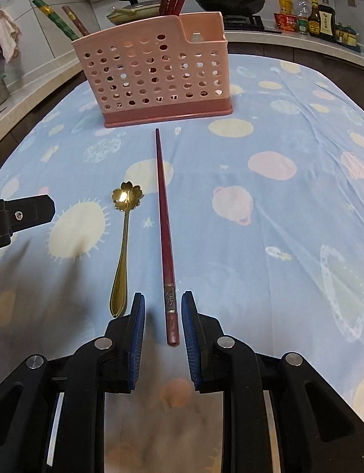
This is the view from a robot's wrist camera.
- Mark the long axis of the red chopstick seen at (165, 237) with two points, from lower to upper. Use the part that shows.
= (173, 346) and (157, 128)
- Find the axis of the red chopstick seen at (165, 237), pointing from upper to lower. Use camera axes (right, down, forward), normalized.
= x=0.10, y=0.83, z=-0.56
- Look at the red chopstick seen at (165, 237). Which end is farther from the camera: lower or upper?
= the upper end
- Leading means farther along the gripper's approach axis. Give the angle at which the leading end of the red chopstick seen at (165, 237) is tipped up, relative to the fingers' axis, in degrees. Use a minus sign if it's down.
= 43
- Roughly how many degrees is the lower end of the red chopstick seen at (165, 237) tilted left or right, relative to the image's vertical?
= 4° right
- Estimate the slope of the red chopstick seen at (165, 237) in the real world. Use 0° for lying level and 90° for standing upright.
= 0°
